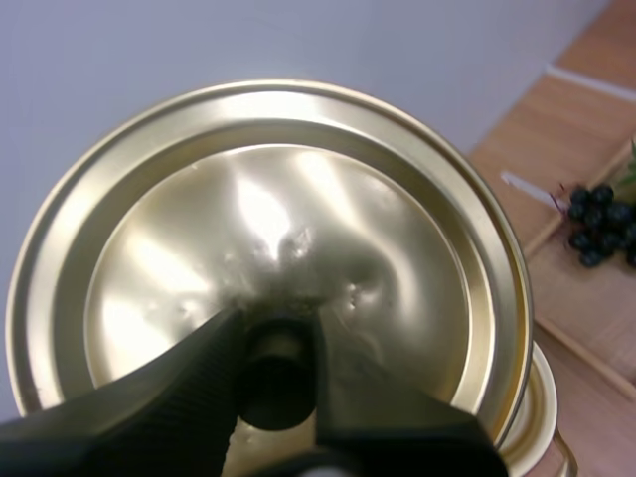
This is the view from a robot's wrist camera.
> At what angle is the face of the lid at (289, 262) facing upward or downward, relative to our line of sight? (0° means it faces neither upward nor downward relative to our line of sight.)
7 degrees down.
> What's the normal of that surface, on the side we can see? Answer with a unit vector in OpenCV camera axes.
x=0.03, y=0.05, z=-1.00
